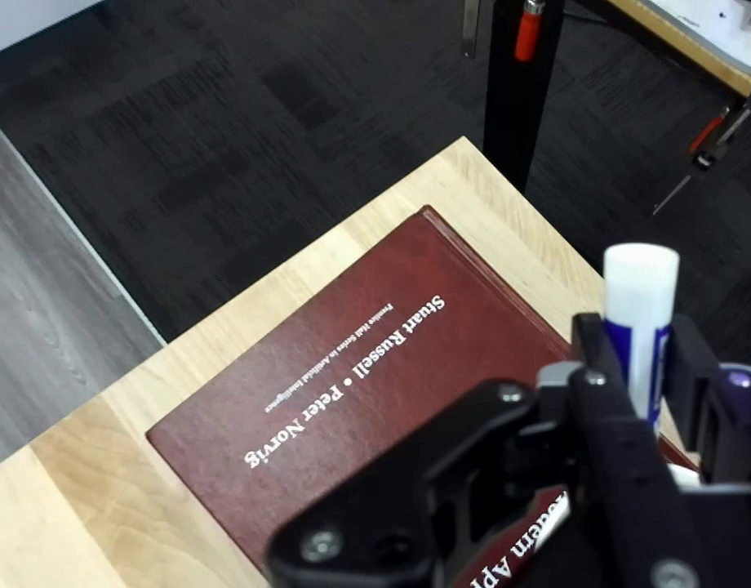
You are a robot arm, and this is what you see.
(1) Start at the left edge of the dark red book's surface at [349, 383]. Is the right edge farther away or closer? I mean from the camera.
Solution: Closer
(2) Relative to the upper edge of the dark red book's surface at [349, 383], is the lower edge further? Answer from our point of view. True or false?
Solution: False
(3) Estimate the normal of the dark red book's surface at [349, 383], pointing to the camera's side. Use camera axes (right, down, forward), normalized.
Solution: (-0.12, -0.31, -0.94)
